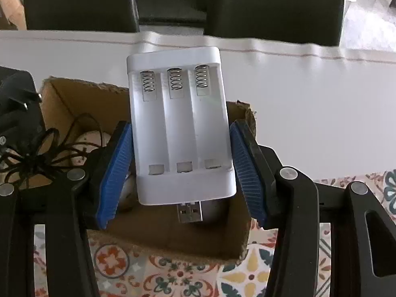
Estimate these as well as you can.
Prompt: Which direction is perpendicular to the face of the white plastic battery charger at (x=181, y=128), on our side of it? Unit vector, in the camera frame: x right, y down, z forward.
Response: (0.03, 0.07, -1.00)

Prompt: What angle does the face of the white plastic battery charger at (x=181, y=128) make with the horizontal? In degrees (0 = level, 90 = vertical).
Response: 26 degrees

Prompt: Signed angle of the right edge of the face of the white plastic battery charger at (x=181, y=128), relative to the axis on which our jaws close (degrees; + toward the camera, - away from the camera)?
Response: 2

